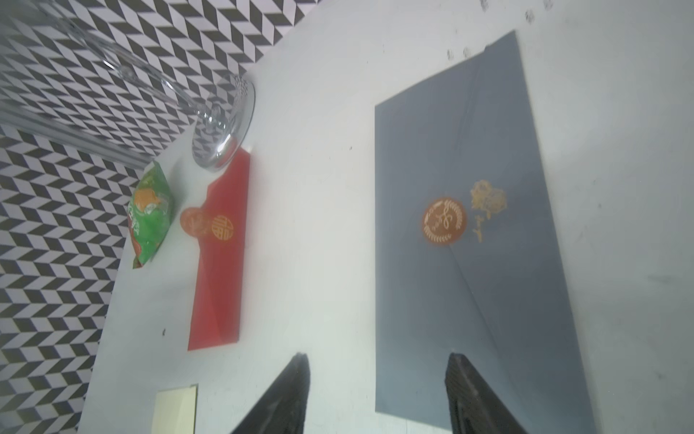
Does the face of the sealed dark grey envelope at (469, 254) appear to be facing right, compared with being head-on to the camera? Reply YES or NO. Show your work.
Normal (right, down, forward): (-0.61, -0.28, -0.74)
Result: NO
